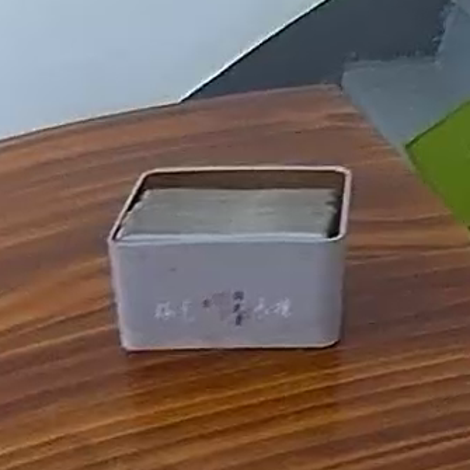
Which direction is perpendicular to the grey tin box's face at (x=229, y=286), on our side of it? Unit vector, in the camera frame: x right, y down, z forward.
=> [-0.13, 0.45, -0.88]
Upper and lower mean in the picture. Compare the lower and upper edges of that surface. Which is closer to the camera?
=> Upper.
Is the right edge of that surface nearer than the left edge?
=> Yes.
